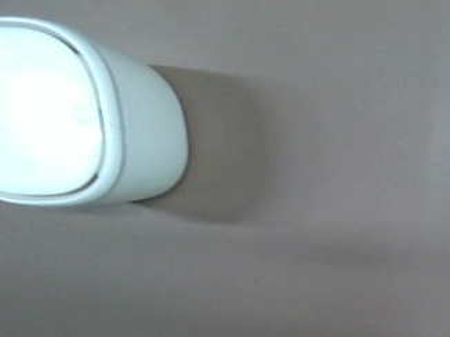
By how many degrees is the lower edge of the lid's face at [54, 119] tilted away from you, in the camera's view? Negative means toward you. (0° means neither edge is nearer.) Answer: -2
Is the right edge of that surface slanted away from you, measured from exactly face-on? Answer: No.
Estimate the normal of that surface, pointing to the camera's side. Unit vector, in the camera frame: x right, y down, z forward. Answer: x=-0.38, y=0.01, z=-0.93
